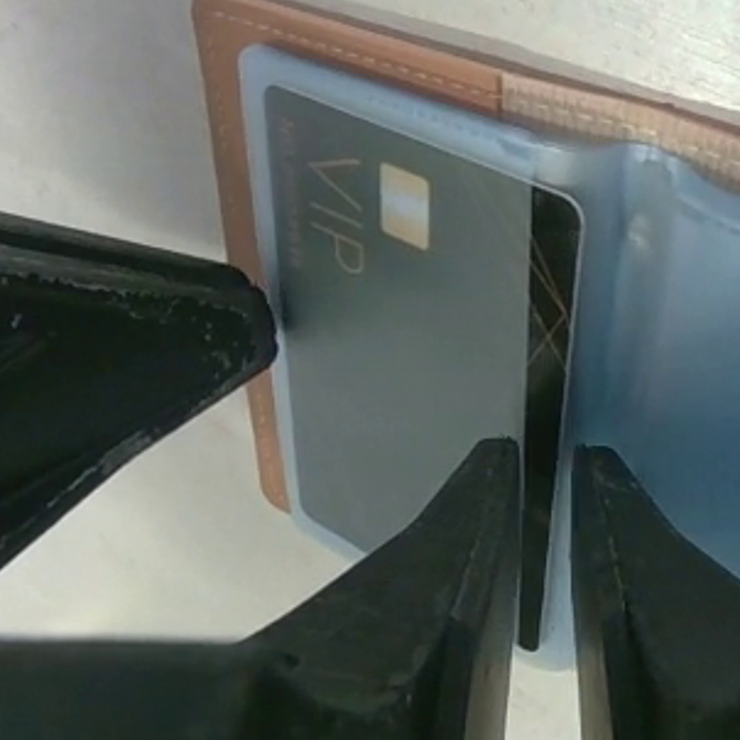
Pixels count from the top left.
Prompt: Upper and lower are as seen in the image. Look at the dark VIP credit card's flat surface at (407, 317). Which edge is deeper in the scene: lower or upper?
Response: The lower edge.

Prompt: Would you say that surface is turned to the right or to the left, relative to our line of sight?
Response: To the left.

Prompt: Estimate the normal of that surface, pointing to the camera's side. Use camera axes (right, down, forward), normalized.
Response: (-0.68, 0.43, -0.60)

